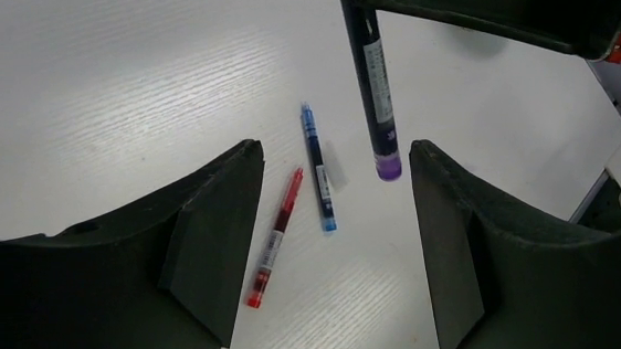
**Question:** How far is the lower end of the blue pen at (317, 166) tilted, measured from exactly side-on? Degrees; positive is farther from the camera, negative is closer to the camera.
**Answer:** -8

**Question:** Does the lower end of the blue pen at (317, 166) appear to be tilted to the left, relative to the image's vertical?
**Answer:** Nope

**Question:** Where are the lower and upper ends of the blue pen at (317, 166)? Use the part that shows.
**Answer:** (331, 231) and (304, 103)

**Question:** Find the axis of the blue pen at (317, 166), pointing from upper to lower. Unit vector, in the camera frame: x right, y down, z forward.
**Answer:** x=0.21, y=0.97, z=-0.13

